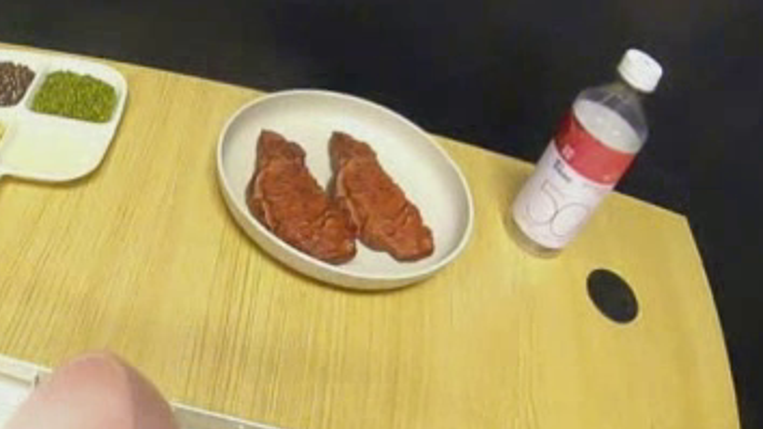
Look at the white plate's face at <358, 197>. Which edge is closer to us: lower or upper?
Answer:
The lower edge
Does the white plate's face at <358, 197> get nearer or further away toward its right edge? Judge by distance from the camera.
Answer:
Further away
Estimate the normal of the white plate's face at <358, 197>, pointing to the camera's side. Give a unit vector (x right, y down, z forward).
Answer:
[0.31, -0.68, -0.66]
